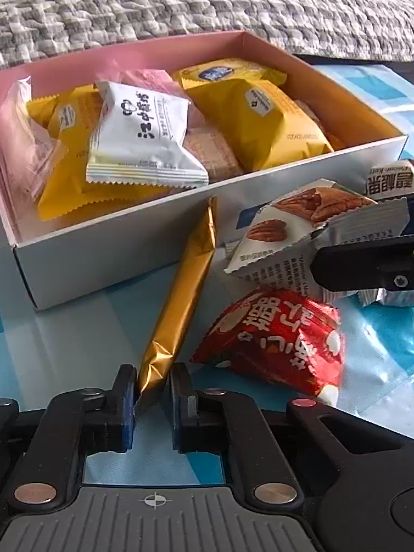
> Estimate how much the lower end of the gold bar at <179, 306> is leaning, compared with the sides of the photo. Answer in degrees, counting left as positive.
20
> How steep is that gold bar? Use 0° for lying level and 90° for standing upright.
1 degree
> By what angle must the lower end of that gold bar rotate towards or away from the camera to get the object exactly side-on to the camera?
turn it away from the camera by 35 degrees
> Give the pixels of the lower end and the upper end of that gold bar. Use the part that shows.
<139, 413> and <218, 198>
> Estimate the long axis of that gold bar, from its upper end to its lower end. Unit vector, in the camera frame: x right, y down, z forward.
(-0.25, 0.76, -0.60)
